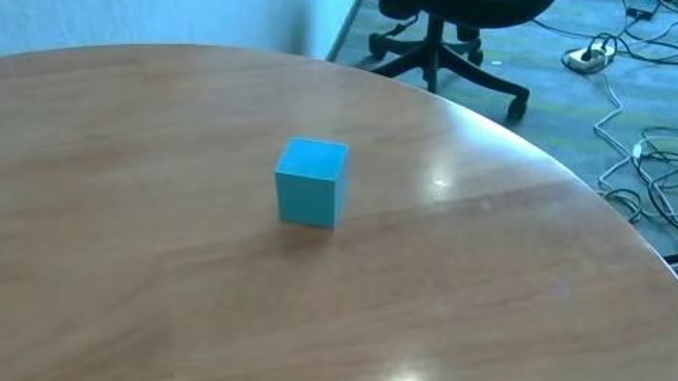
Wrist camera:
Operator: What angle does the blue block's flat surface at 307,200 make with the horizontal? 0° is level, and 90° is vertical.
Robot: 88 degrees
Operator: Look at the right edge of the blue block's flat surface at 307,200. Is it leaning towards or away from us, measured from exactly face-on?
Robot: towards
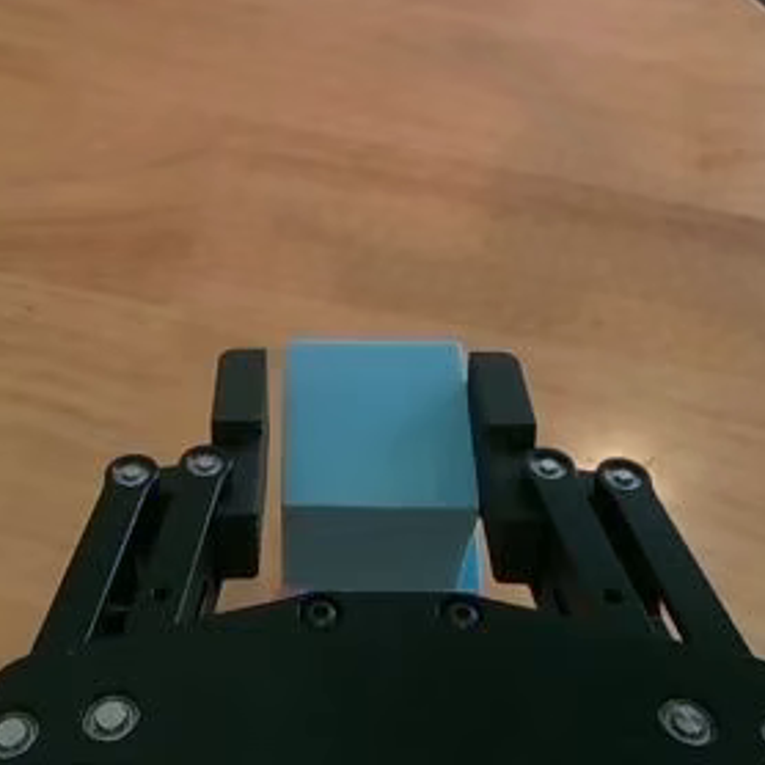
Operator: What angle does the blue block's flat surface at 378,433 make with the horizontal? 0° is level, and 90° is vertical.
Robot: 8 degrees
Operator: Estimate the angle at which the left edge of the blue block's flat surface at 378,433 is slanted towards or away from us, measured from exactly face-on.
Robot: 1 degree towards
